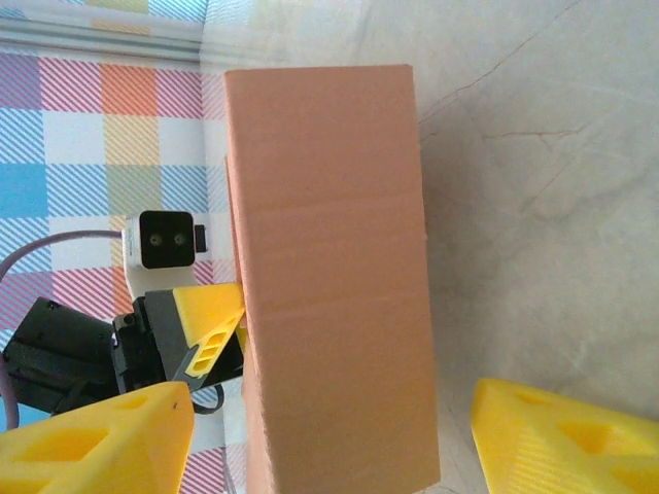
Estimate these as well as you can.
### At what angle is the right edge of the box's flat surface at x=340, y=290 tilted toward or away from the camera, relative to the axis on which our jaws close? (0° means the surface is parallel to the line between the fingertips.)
Away by 13°.

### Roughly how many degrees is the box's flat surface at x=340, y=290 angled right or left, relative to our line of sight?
Right by 14°.

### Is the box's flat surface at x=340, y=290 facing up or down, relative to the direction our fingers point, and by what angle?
Up by 22°.

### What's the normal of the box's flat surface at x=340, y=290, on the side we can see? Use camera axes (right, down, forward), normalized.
x=0.22, y=0.07, z=-0.97

